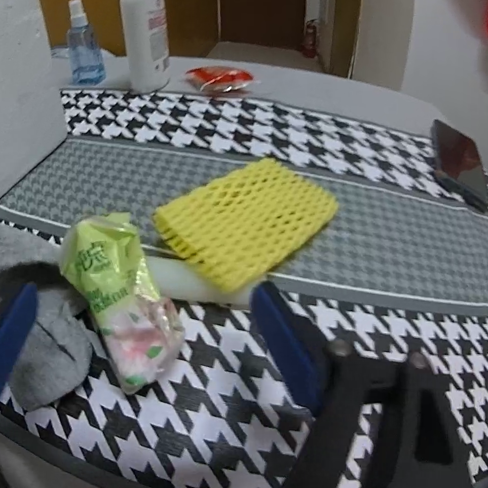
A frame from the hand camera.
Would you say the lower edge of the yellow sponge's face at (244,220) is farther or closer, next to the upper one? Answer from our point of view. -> Closer.
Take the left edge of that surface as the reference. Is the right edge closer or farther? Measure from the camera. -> Farther.
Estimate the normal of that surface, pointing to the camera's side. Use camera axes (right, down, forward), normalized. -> x=0.22, y=-0.67, z=-0.71
